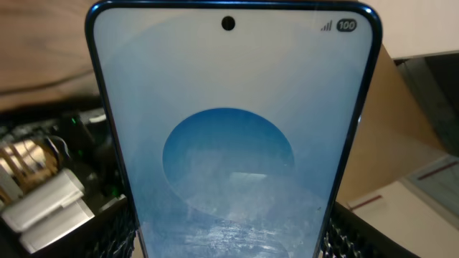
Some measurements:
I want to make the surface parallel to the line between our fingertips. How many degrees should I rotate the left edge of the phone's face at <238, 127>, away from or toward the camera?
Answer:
turn it toward the camera by 2 degrees
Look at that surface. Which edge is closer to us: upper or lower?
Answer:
the upper edge
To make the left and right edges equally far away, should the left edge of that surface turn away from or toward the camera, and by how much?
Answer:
0 degrees
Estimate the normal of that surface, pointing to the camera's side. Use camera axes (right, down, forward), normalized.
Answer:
x=-0.04, y=0.42, z=-0.91
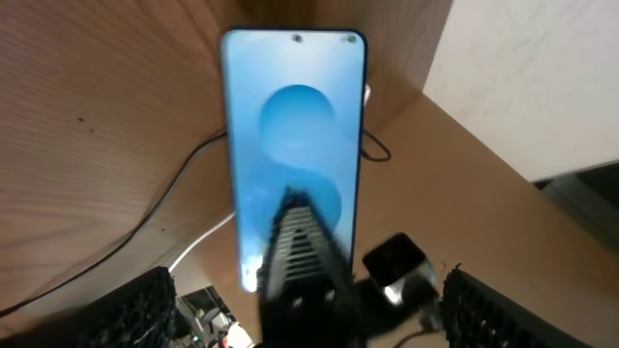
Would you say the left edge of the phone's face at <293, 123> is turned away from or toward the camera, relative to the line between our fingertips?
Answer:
toward the camera
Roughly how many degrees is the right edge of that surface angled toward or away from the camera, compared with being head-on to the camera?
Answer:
away from the camera by 8 degrees
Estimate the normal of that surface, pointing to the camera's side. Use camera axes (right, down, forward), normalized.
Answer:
x=0.18, y=0.38, z=-0.91
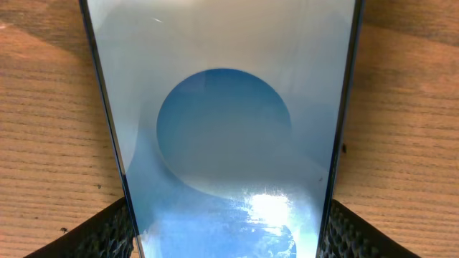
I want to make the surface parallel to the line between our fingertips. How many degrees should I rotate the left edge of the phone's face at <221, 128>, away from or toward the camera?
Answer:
0 degrees
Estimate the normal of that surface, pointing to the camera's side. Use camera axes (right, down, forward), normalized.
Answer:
x=-0.01, y=0.31, z=-0.95
